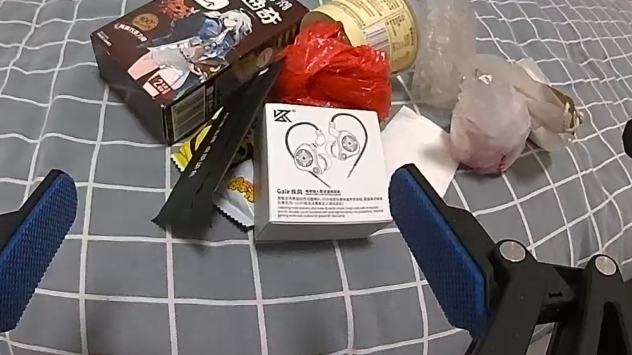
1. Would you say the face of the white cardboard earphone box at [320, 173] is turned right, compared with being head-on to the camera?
Yes
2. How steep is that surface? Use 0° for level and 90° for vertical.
11°
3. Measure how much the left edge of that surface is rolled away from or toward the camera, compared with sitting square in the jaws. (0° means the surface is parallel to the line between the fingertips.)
Toward the camera by 7°
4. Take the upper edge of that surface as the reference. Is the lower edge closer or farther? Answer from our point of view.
Closer
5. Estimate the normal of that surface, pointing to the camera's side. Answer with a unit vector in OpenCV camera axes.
[0.33, -0.36, -0.88]
